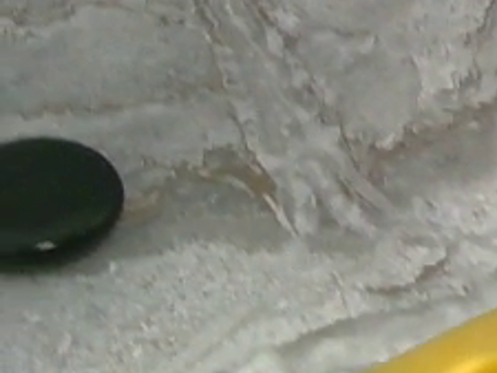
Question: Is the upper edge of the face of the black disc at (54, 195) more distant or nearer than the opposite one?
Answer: More distant.

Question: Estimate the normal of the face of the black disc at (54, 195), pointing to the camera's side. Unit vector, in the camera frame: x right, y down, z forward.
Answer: x=0.22, y=-0.51, z=-0.83

